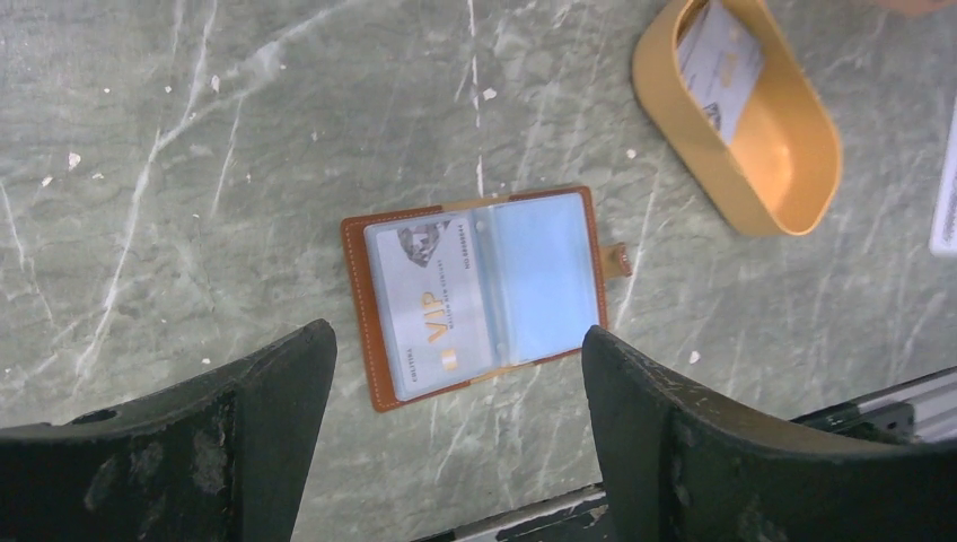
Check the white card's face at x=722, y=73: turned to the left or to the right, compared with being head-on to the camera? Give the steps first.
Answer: Normal (right, down, forward): (0.41, 0.02, -0.91)
Result: To the right
